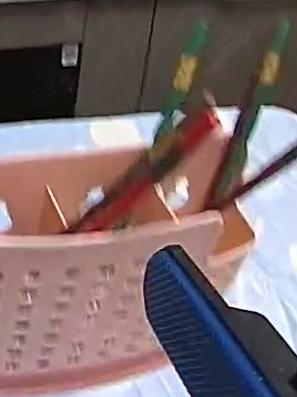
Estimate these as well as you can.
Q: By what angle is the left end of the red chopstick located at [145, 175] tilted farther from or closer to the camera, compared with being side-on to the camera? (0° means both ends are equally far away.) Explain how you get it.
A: Ends: left [74, 238]; right [213, 109]
Axis, right to left (right, down, forward): x=-0.63, y=0.53, z=0.57
Result: 34 degrees farther.
